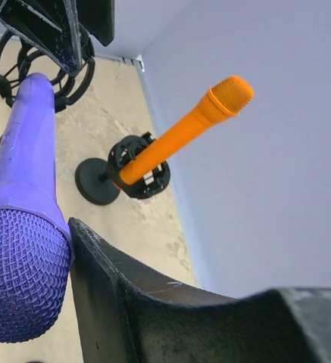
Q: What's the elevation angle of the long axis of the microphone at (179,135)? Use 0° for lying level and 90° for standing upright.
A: 77 degrees
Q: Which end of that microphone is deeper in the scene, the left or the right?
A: left
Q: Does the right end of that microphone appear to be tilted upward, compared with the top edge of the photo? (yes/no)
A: yes
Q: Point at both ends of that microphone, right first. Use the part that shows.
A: (247,83) and (122,179)
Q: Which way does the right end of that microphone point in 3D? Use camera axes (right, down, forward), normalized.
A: (0.72, -0.52, -0.46)
